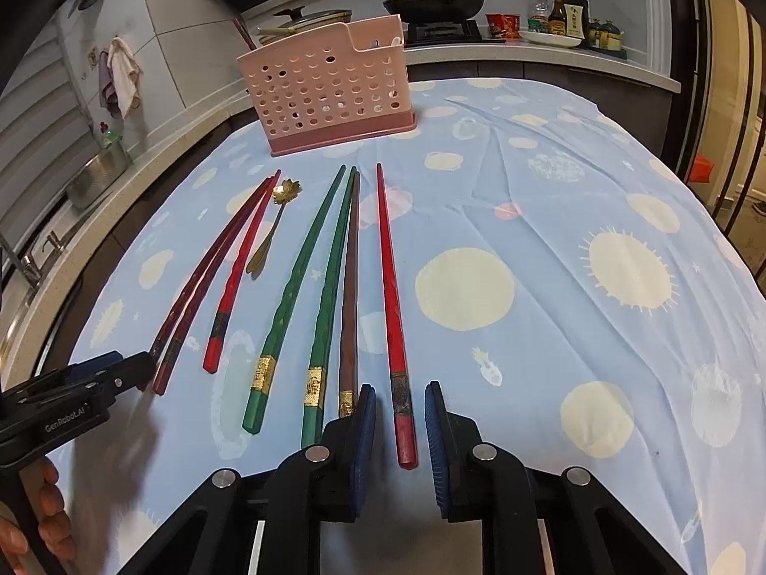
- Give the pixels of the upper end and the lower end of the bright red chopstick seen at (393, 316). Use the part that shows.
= (378, 163) and (409, 469)
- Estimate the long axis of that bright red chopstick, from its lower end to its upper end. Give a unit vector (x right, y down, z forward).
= x=-0.06, y=-0.74, z=0.67
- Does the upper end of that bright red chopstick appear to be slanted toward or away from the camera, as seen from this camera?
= away from the camera
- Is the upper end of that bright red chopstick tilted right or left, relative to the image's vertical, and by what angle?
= left by 6 degrees
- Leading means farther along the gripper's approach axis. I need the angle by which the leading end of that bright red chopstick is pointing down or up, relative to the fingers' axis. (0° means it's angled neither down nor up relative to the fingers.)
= up by 39 degrees
